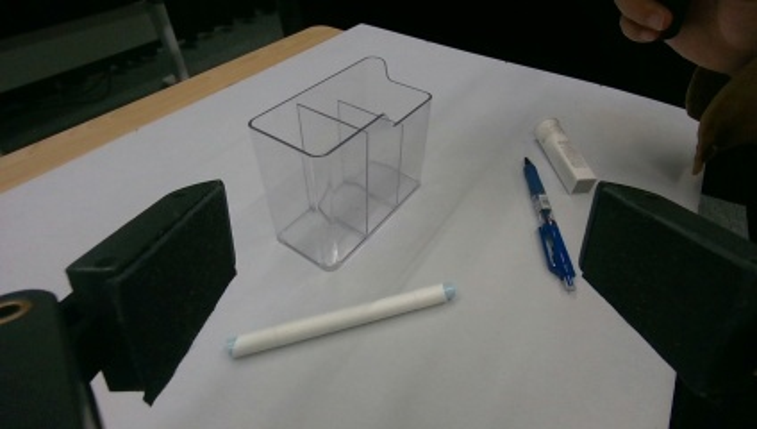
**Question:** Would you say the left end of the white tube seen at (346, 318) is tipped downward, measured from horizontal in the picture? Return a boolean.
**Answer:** true

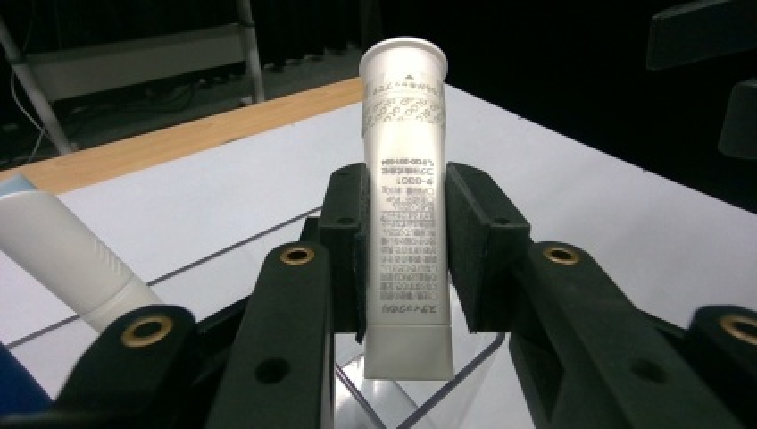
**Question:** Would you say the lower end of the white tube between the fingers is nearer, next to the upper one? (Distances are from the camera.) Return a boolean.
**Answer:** true

